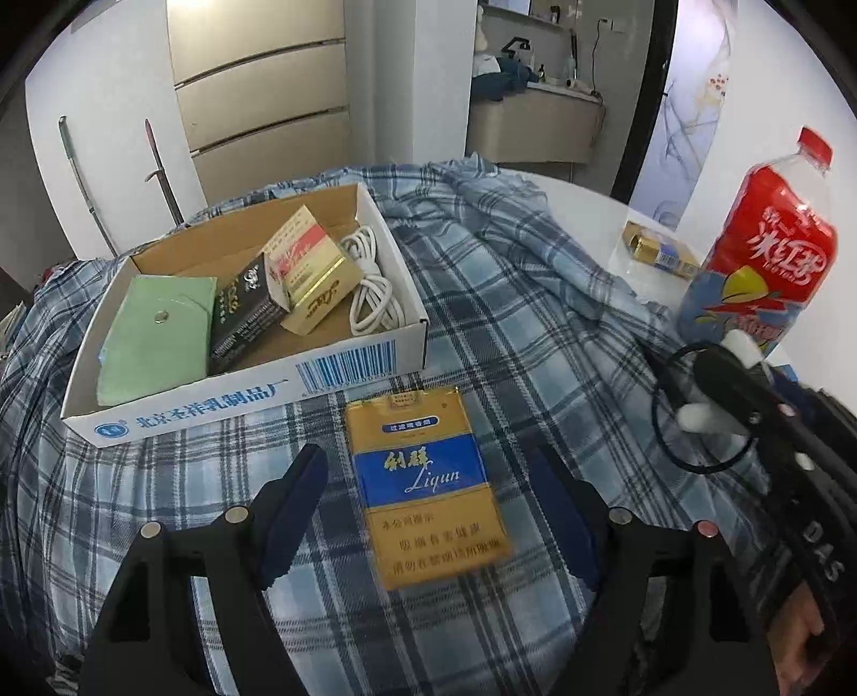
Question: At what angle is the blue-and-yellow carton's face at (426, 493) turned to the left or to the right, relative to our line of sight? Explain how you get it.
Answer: Normal (right, down, forward): x=0.08, y=-0.66, z=-0.74
Result: to the right by 4 degrees

